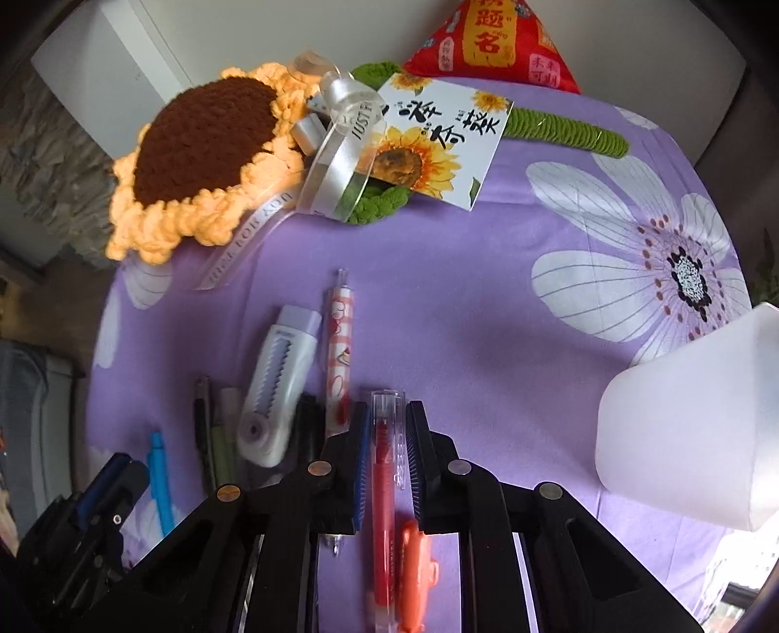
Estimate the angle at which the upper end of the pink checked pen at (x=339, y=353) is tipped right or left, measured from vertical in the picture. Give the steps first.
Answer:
Ends: upper (x=344, y=270); lower (x=337, y=435)
Result: Right by 2°
